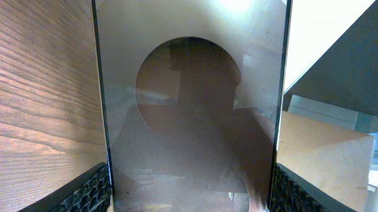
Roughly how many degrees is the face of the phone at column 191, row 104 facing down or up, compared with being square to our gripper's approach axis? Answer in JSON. {"direction": "up", "degrees": 13}
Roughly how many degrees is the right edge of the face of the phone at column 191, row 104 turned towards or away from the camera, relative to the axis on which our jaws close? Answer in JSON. {"direction": "away", "degrees": 1}
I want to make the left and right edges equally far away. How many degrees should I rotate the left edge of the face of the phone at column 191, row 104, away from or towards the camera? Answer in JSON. {"turn": "away", "degrees": 1}
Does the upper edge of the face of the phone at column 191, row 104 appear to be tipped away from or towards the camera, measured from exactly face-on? Towards.
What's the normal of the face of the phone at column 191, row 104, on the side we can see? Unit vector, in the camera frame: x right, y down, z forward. (0.00, 0.22, -0.97)
